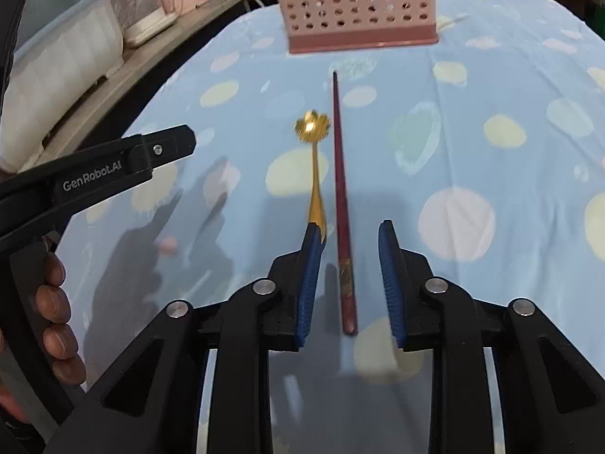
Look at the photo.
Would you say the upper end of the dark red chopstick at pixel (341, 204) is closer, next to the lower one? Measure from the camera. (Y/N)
N
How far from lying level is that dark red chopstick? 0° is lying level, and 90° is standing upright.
1 deg.
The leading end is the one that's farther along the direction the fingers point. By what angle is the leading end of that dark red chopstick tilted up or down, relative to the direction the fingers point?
31 deg up.
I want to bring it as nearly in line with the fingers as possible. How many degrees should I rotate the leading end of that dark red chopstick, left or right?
Turn it 5 deg right.
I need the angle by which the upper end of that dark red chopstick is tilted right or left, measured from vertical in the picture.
3 deg left.
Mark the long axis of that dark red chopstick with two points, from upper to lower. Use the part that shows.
(334, 71) and (350, 336)
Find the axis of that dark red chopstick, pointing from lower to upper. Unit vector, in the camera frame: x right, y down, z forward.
x=0.03, y=-0.86, z=0.51
